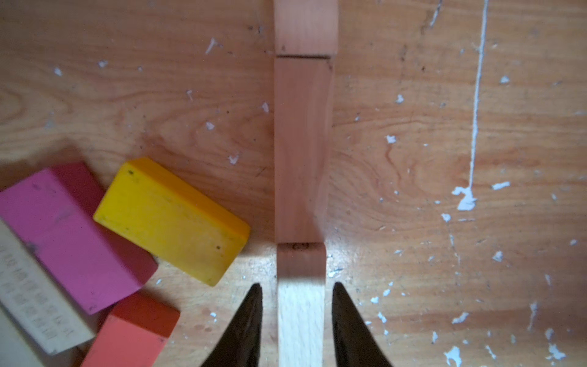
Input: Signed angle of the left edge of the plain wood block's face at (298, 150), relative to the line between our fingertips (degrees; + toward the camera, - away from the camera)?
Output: 3
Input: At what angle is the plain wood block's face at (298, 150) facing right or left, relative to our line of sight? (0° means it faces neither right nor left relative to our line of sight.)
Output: Right by 4°
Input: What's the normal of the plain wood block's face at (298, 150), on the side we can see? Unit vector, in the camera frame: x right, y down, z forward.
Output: [0.04, 0.25, -0.97]
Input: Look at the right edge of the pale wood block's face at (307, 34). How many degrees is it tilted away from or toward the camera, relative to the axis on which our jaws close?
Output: Away by 3°
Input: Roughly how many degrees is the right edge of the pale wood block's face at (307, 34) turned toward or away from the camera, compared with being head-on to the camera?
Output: Away by 6°
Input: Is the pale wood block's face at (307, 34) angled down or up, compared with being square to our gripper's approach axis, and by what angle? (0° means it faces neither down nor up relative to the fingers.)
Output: Up by 16°
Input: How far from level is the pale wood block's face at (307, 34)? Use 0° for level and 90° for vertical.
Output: 3°
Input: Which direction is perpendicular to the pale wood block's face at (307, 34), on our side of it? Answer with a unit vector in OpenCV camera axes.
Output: [0.04, 0.21, -0.98]
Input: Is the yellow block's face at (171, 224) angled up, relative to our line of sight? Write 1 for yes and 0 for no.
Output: 0
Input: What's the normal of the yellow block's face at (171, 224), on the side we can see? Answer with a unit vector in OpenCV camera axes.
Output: [0.06, 0.25, -0.97]
